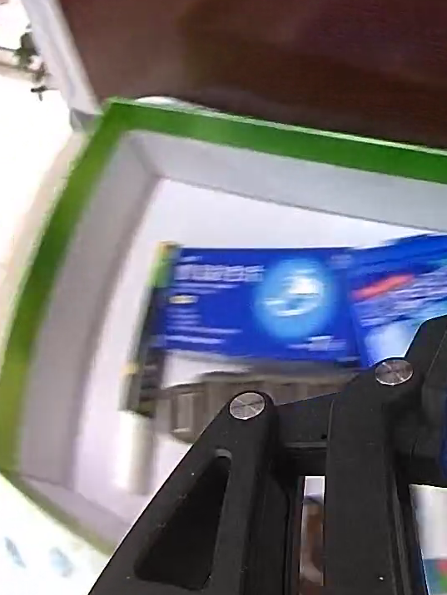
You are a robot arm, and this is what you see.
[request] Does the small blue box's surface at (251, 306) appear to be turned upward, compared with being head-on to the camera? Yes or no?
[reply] yes
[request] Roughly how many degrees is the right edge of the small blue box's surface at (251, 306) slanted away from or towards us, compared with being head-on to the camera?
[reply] towards us by 30°
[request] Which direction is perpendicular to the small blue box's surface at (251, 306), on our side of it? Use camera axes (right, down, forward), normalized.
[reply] [-0.51, -0.39, -0.77]
